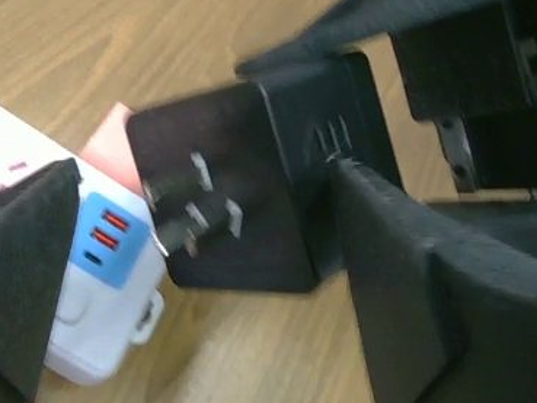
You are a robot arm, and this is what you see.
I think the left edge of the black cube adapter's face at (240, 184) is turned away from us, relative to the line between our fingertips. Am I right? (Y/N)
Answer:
Y
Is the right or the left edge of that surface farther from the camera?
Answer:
left
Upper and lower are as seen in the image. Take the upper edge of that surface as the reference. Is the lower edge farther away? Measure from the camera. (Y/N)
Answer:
Y
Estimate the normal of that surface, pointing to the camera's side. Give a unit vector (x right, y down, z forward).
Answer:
x=-0.58, y=0.32, z=-0.75
